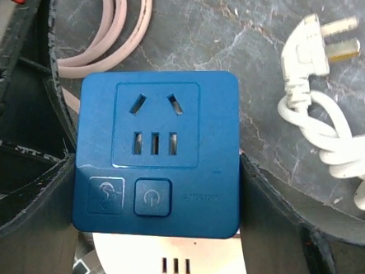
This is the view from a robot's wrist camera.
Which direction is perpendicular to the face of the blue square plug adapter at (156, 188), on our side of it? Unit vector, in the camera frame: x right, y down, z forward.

x=-0.06, y=-0.07, z=-1.00

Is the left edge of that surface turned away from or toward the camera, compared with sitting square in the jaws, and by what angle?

Away by 6°

